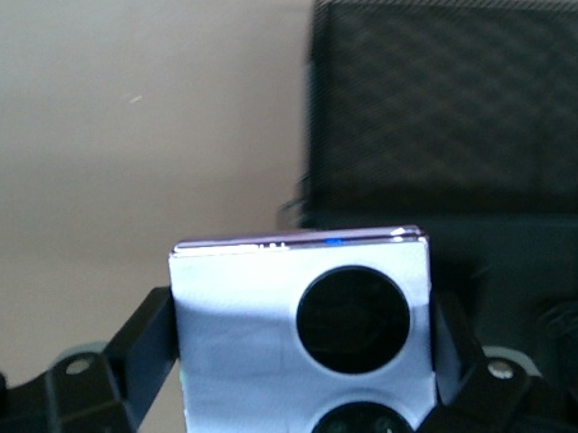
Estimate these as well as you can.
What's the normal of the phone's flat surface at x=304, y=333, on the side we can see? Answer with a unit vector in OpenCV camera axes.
[-0.11, 0.22, -0.97]
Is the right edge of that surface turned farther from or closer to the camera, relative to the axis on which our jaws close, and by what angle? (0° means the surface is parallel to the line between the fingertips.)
closer to the camera by 1°
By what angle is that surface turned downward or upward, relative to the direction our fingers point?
upward by 4°
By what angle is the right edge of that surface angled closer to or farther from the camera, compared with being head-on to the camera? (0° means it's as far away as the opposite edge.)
closer to the camera by 4°
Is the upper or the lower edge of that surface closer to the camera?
the upper edge
